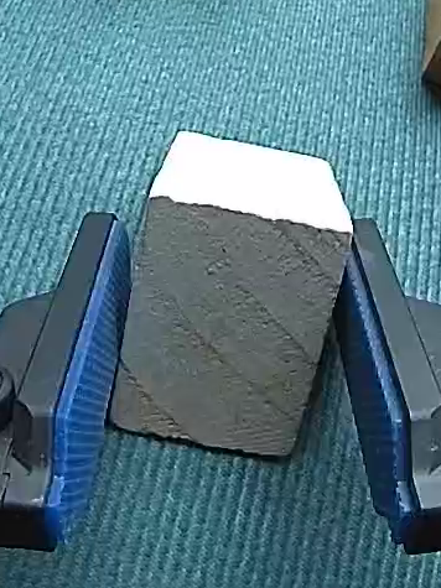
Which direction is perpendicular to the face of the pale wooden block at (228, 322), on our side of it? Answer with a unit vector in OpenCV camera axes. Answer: x=-0.12, y=0.40, z=-0.91
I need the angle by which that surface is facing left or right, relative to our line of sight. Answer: Left by 7°.
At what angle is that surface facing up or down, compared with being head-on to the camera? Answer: Down by 26°.
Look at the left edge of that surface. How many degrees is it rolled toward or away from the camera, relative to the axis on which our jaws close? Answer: Away from the camera by 8°.
